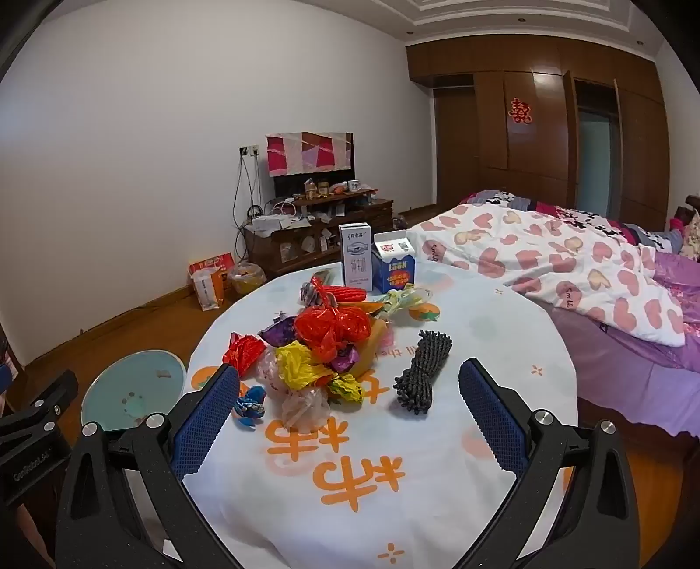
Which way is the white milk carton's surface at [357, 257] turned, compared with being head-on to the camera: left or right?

Right.

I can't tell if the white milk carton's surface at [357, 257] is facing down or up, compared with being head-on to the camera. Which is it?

Down.

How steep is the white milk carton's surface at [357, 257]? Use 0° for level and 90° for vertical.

88°.

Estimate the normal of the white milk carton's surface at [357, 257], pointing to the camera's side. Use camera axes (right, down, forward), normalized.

[0.19, 0.40, -0.90]

